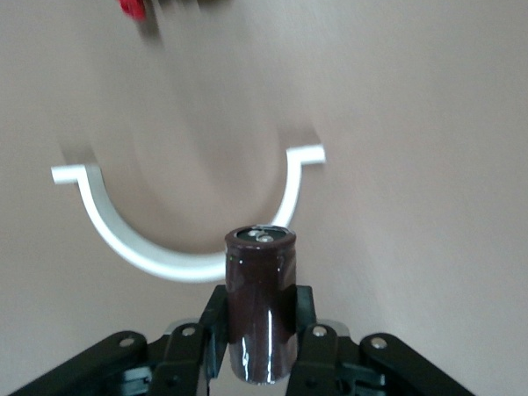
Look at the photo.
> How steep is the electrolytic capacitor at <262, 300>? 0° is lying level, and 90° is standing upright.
2 deg.
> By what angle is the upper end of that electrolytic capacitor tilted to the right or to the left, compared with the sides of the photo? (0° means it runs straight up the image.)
2 deg left.
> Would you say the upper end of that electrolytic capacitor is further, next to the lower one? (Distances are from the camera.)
No.
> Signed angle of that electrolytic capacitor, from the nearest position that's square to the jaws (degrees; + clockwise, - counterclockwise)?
0
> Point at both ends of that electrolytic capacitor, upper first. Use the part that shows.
<260, 225> and <264, 384>
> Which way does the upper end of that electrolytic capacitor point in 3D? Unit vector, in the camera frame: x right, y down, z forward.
x=-0.03, y=-0.98, z=-0.18
